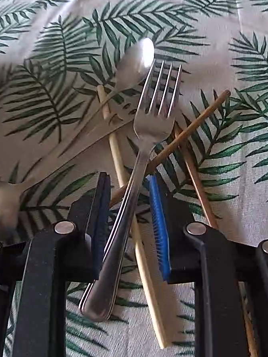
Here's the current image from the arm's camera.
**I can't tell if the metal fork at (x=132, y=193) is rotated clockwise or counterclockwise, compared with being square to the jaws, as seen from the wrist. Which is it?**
CW.

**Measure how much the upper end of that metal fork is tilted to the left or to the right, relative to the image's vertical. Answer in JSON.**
{"direction": "right", "degrees": 16}

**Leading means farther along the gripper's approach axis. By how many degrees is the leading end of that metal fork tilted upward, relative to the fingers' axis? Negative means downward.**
44

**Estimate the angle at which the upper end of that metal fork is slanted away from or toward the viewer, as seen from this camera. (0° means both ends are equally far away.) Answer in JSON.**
{"direction": "away", "degrees": 19}

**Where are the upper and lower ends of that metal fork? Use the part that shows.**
(x=168, y=62) and (x=92, y=320)

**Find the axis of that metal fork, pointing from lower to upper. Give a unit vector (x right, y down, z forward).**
x=0.27, y=-0.92, z=0.29

